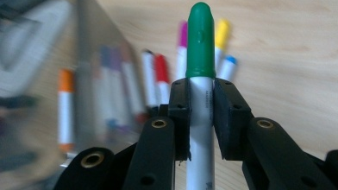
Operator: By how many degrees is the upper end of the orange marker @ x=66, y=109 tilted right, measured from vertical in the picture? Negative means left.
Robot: -1
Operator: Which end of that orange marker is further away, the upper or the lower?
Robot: the upper end
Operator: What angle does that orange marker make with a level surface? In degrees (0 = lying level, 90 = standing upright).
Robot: 0°
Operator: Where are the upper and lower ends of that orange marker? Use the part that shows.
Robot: x=65, y=69 and x=66, y=152
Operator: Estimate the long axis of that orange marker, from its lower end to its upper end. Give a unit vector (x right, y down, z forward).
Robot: [-0.26, -0.86, 0.44]
